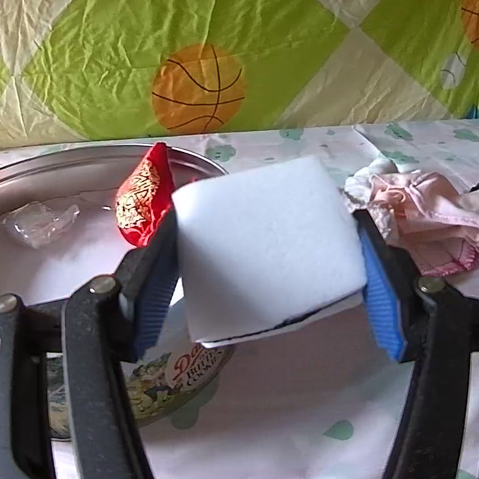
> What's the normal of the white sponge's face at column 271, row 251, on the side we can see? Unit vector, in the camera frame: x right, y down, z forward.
[-0.08, -0.40, -0.91]
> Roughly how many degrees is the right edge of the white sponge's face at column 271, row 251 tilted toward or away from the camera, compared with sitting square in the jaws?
1° toward the camera
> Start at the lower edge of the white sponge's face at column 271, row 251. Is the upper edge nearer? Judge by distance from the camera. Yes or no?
no
